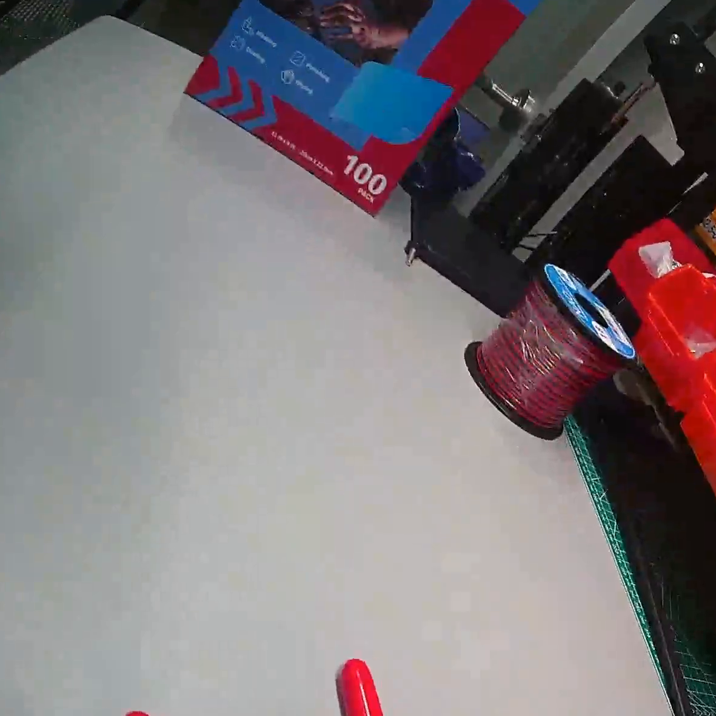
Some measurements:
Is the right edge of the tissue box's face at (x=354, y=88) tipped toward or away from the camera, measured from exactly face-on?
Toward the camera
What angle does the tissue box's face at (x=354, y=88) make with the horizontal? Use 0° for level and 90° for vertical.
89°
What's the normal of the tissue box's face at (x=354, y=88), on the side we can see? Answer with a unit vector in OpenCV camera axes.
x=-0.17, y=0.48, z=-0.86
